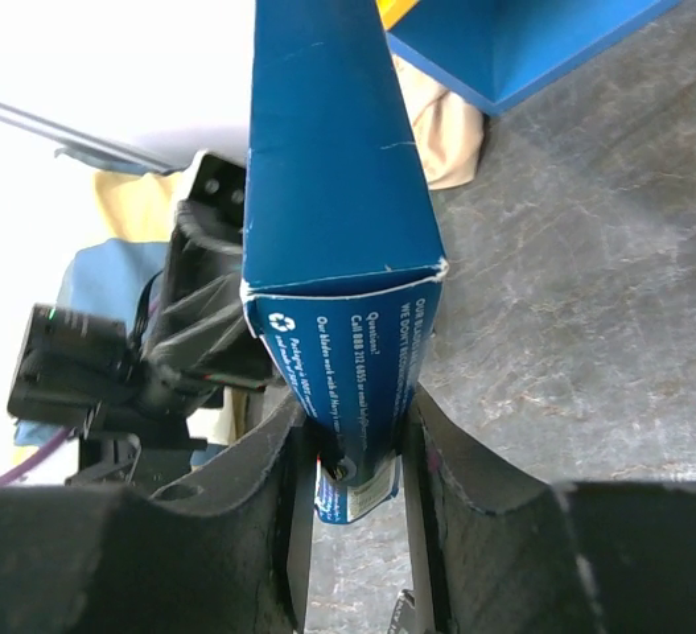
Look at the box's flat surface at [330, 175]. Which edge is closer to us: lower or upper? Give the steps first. Normal (right, down, forward): [-0.07, -0.54, -0.84]
Result: lower
